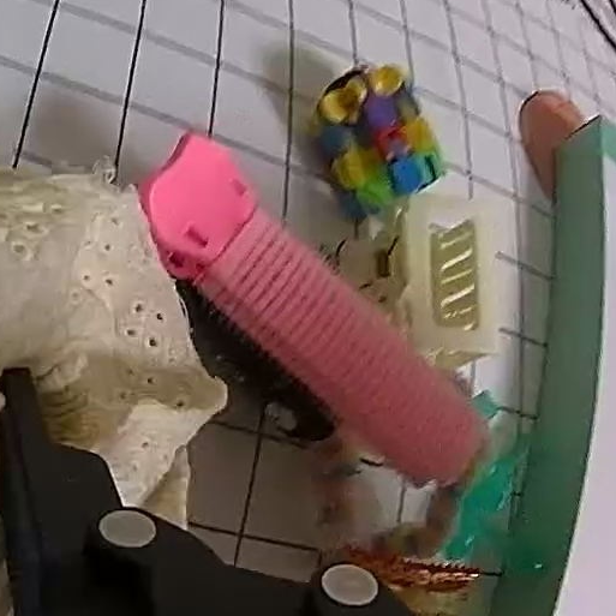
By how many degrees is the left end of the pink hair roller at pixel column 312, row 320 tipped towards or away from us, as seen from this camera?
12° towards us.
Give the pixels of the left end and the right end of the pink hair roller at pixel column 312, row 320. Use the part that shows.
column 149, row 173 and column 464, row 474
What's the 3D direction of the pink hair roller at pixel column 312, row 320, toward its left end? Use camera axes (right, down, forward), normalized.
(-0.73, -0.66, -0.17)
